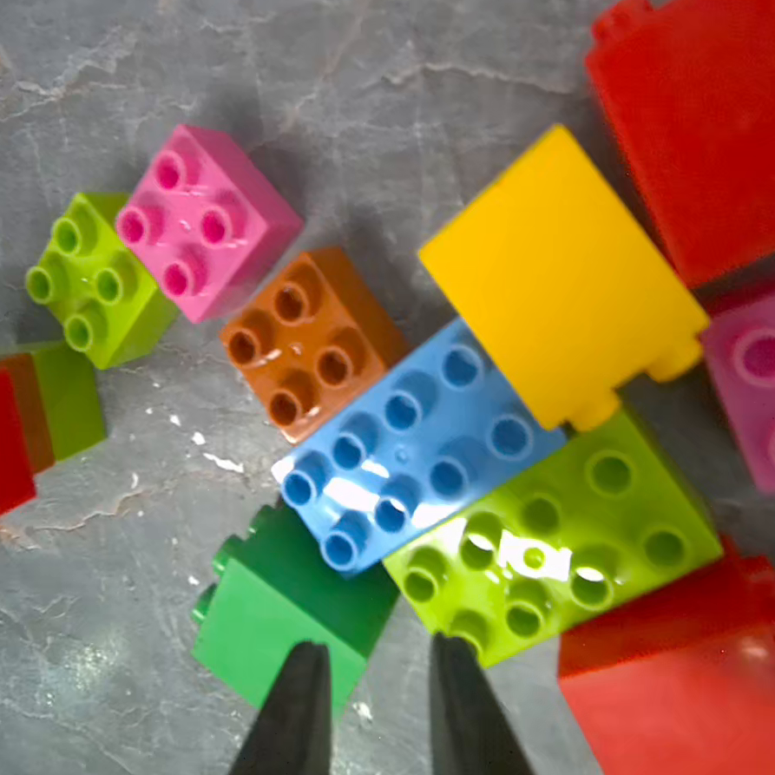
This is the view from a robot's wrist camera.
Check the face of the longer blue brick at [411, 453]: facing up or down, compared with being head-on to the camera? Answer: down
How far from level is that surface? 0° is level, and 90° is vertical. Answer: 4 degrees
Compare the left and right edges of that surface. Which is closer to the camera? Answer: right
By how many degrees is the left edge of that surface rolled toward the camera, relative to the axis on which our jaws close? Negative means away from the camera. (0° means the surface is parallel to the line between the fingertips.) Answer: -23
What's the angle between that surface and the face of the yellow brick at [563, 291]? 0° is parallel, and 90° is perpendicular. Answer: 5 degrees
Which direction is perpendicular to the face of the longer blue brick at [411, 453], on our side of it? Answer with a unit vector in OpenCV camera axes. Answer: (-0.38, 0.22, -0.90)
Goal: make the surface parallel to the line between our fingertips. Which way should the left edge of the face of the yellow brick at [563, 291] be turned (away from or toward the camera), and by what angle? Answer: turn it 19 degrees toward the camera
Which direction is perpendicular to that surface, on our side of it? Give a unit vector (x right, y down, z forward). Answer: (-0.31, 0.27, -0.91)
